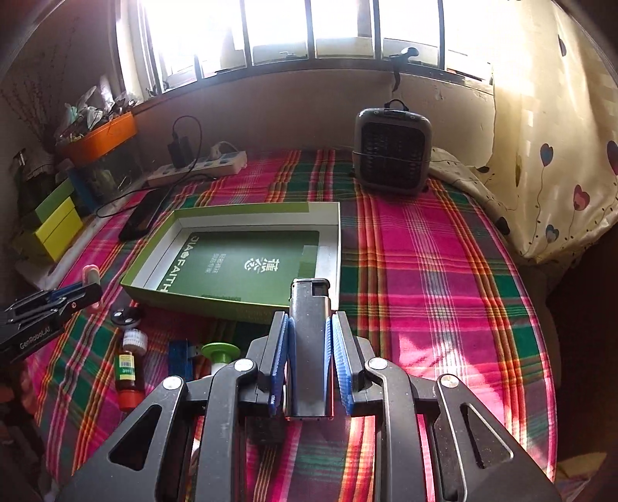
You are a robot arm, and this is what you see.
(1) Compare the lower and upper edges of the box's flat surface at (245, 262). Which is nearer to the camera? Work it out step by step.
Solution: Normal (right, down, forward): [-0.07, -0.71, -0.70]
Result: lower
